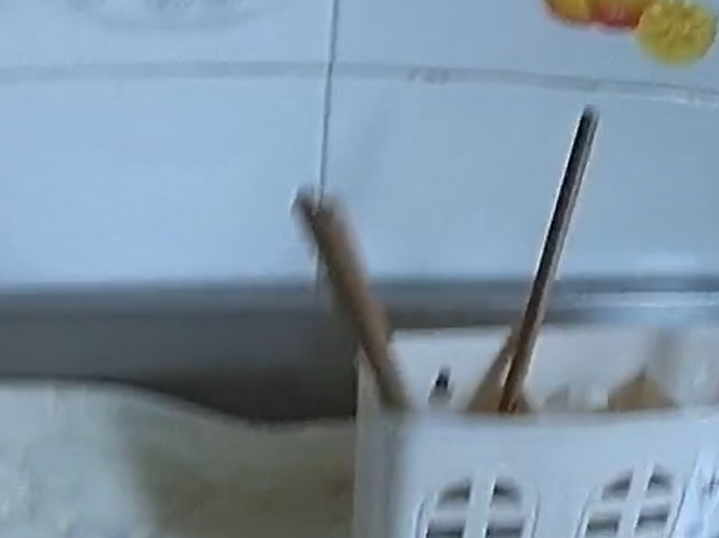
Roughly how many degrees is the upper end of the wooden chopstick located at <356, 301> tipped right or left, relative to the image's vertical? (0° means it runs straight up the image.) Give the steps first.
Ends: upper <311, 189>; lower <402, 412>
Result: 22 degrees left.
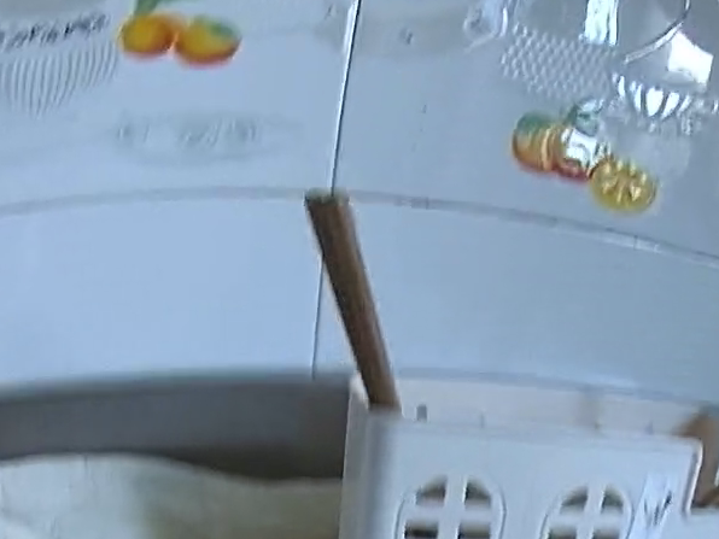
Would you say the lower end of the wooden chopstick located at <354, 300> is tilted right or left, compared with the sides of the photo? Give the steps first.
Ends: lower <387, 413>; upper <321, 188>
Result: Right.
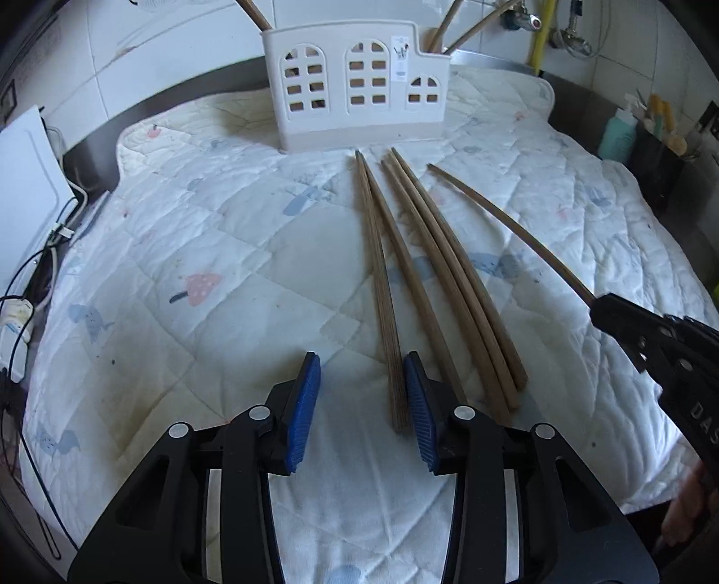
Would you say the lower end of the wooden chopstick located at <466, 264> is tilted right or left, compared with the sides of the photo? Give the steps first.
Ends: lower <523, 388>; upper <392, 148>
Result: Right.
